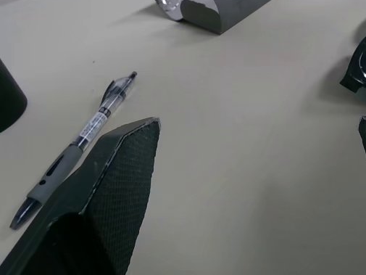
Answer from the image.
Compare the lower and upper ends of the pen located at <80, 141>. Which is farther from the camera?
Upper.
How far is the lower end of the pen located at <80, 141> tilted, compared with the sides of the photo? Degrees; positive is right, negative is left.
-38
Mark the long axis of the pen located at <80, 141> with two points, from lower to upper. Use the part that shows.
<13, 229> and <135, 71>
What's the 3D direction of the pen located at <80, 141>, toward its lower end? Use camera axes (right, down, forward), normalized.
x=-0.34, y=0.76, z=-0.56
